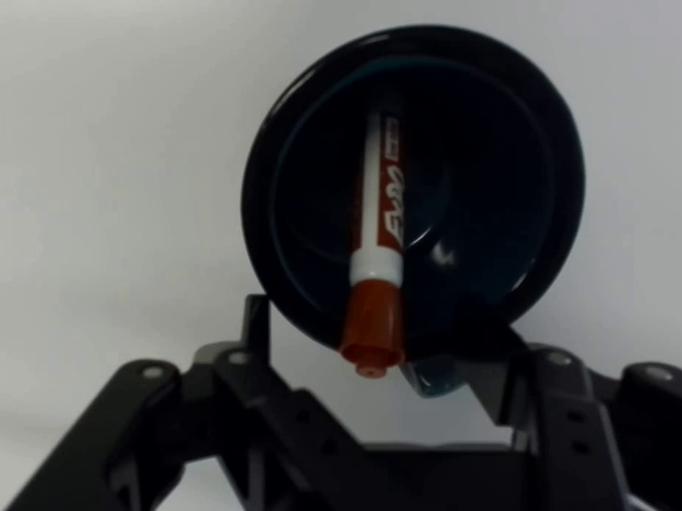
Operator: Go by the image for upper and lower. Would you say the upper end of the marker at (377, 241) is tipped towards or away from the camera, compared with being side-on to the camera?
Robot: Away from the camera
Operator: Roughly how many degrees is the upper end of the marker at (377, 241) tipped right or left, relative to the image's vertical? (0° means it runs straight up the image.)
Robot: Right by 2°
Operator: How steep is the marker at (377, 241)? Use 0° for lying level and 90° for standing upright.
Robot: 46°
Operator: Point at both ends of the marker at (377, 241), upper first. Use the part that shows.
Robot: (383, 100) and (371, 378)
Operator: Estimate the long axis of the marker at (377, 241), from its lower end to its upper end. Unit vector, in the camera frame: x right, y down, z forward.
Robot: x=0.07, y=-0.84, z=0.54
